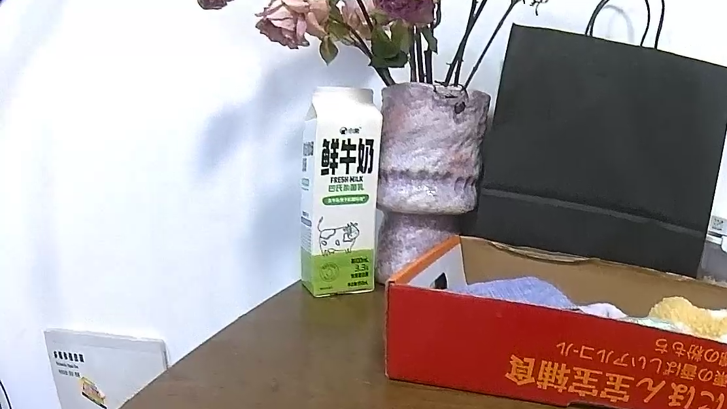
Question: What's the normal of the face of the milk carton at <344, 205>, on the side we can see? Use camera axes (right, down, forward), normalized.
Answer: x=0.30, y=0.10, z=-0.95

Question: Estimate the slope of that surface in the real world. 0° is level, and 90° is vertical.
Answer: 89 deg

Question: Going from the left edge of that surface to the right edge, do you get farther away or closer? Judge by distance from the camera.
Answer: Farther away

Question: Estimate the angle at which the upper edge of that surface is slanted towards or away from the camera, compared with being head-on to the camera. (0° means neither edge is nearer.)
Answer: Towards by 6 deg

